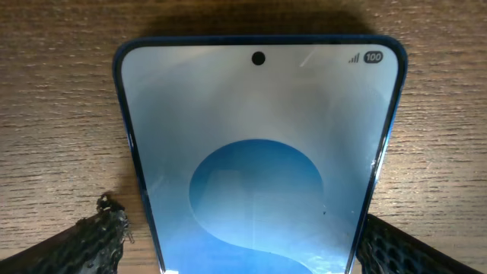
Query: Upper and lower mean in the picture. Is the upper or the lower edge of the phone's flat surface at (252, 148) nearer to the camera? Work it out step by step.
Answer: Normal (right, down, forward): [-0.02, 0.44, -0.90]
Result: The upper edge
